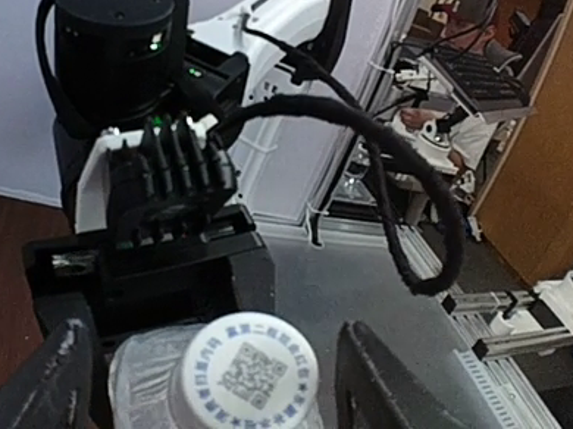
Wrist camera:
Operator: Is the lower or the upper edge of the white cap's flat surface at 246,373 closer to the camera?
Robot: the lower edge
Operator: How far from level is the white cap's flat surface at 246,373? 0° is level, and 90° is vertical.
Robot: 30 degrees
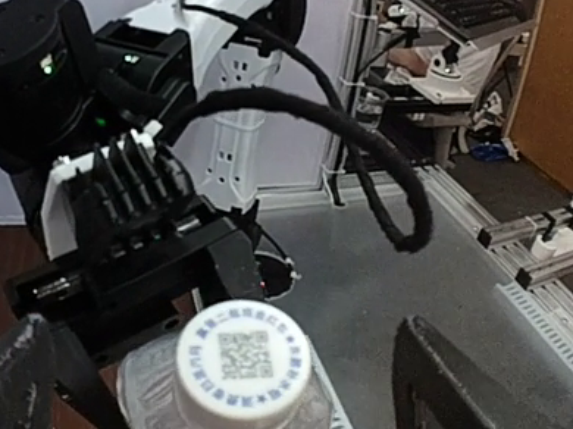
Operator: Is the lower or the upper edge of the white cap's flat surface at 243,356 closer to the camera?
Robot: the lower edge
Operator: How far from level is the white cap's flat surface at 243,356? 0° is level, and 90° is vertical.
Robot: 17 degrees
